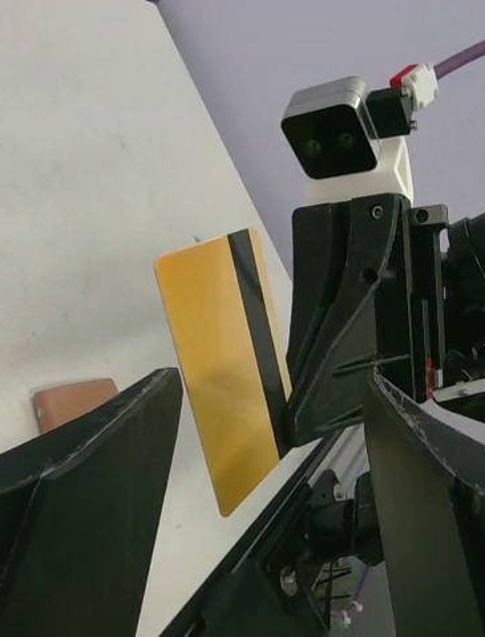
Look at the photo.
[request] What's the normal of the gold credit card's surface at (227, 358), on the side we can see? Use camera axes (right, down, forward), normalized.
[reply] (0.77, -0.05, -0.64)
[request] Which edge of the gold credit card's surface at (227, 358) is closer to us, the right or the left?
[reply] The left edge
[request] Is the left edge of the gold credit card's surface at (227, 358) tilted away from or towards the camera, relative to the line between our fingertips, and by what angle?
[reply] Towards the camera by 56 degrees
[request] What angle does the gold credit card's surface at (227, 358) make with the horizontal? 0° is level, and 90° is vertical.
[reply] 19 degrees
